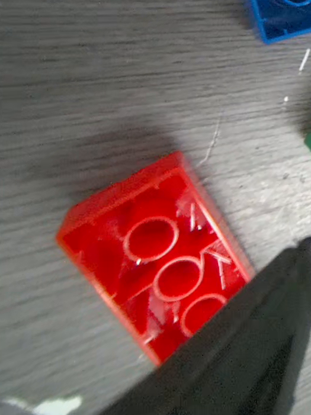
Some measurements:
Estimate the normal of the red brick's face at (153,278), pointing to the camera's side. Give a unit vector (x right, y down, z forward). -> (0.01, 0.38, -0.92)
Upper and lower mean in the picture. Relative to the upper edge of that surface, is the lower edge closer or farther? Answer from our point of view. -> Farther.
